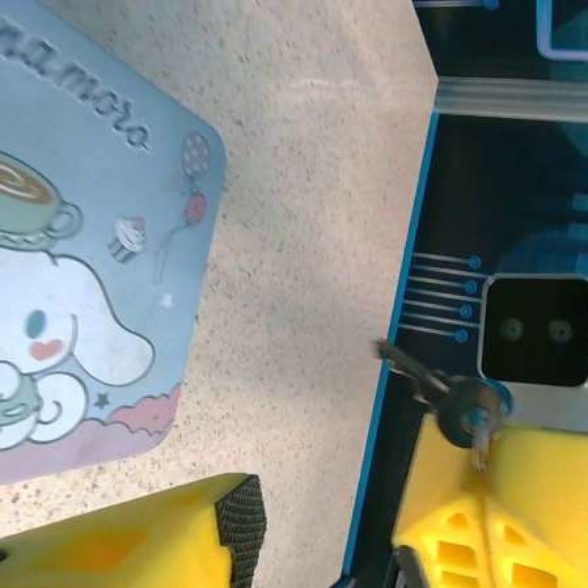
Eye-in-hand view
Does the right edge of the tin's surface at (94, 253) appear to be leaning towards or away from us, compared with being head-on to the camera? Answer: Away from us
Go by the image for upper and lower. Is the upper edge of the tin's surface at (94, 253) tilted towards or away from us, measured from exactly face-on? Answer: Towards us
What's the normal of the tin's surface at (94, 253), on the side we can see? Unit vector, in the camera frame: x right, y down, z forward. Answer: (0.86, 0.15, -0.48)
